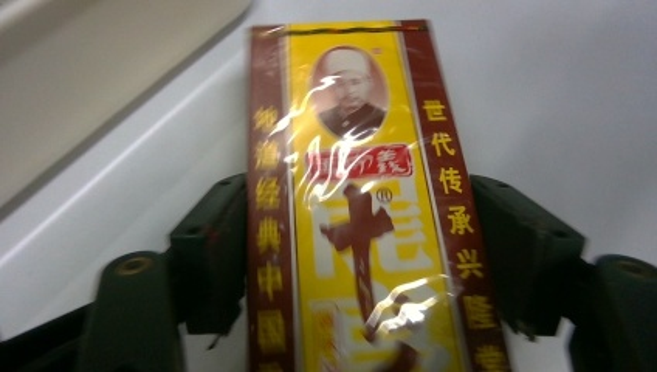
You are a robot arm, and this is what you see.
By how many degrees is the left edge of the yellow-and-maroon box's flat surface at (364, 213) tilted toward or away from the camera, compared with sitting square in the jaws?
1 degree toward the camera
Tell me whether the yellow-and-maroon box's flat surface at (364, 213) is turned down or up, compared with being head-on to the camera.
Up
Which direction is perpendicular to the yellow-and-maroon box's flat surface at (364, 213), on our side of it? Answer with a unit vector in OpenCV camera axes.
(0.02, -0.35, -0.94)
